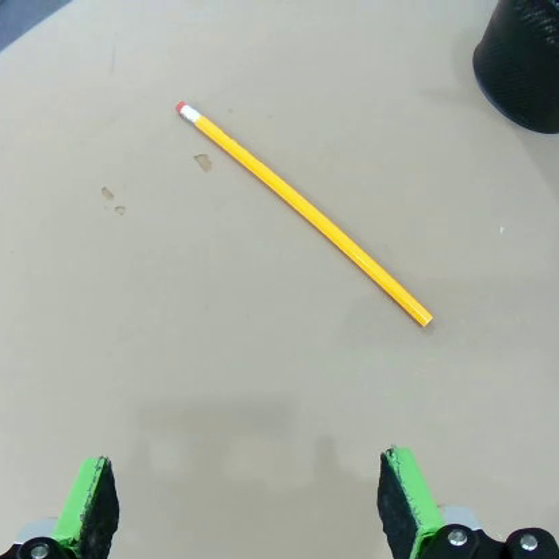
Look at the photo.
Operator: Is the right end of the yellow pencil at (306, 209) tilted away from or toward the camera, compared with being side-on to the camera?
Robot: Toward the camera.
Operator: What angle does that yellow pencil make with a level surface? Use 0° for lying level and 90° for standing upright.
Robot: 0 degrees.
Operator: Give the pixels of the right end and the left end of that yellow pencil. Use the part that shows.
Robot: (428, 322) and (177, 104)
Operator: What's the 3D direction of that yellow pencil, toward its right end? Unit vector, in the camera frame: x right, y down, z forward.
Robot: (0.71, 0.67, -0.20)
